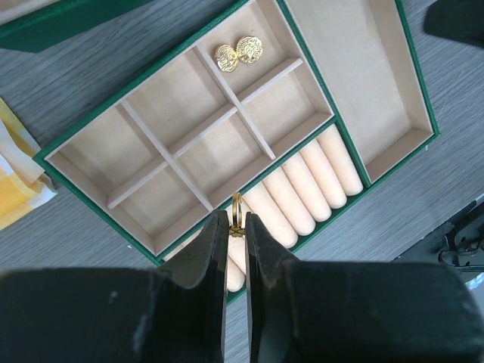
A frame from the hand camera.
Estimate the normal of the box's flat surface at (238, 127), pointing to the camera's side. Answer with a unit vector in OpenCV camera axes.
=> (0.31, 0.35, -0.89)
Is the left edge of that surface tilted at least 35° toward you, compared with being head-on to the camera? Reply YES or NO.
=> NO
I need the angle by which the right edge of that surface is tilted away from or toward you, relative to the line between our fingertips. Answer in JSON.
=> {"direction": "away", "degrees": 17}
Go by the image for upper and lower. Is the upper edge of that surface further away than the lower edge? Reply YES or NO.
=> NO
